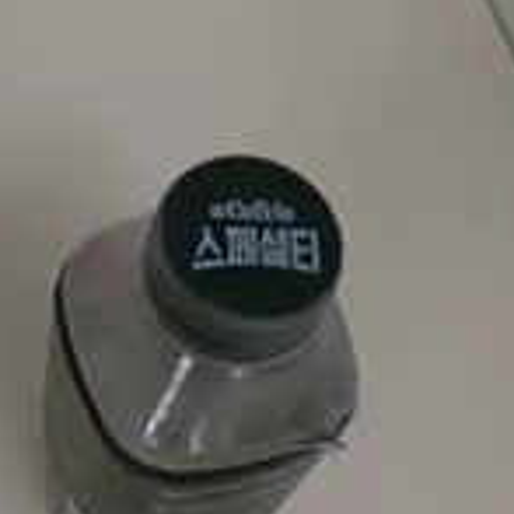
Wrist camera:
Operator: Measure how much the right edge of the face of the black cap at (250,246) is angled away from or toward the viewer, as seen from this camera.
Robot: Away by 13°
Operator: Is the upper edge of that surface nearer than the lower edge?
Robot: No
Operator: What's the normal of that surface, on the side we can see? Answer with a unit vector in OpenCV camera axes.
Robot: x=0.21, y=-0.46, z=-0.86
